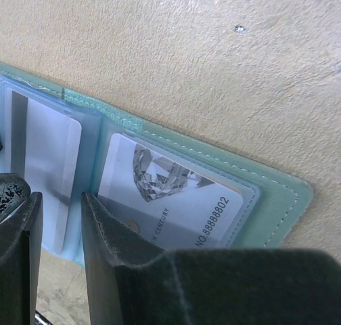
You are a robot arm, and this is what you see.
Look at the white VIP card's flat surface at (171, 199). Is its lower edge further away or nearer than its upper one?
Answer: further away
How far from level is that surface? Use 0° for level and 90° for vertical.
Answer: 4 degrees
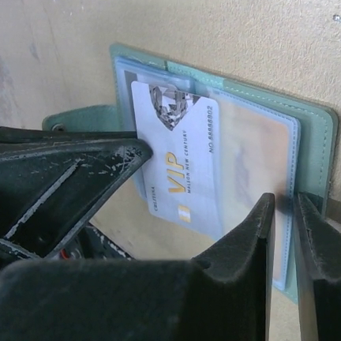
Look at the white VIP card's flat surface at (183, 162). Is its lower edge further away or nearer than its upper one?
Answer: further away
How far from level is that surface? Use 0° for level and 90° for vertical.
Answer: 10 degrees
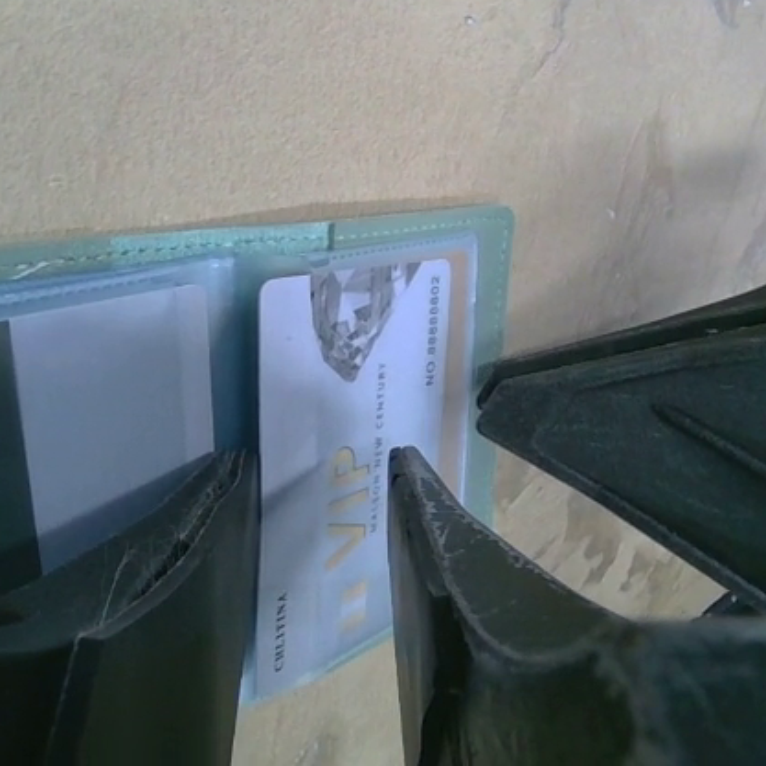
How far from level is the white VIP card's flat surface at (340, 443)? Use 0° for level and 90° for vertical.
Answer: 2 degrees
